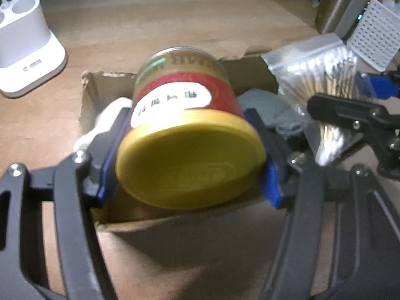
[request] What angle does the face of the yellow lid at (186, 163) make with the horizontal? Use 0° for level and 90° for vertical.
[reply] 68°.
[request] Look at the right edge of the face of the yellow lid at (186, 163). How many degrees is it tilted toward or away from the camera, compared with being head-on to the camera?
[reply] 7° away.
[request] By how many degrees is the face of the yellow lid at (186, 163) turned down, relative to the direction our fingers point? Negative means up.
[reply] 7
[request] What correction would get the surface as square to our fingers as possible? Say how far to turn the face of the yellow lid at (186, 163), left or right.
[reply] Turn it 4° left.
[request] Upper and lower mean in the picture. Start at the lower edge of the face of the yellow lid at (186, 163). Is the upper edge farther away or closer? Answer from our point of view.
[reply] Closer.
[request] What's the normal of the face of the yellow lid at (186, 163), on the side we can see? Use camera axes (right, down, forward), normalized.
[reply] (0.12, 0.72, -0.68)
